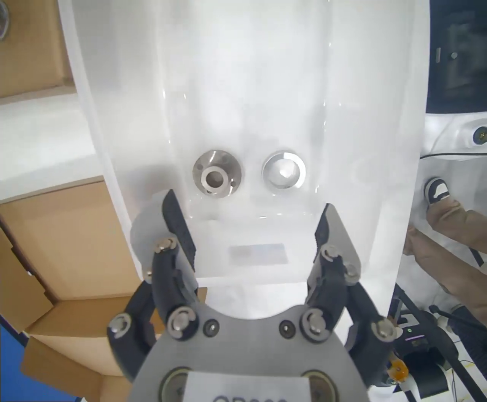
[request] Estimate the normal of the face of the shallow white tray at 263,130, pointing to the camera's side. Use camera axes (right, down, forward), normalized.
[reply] x=0.00, y=0.41, z=-0.91
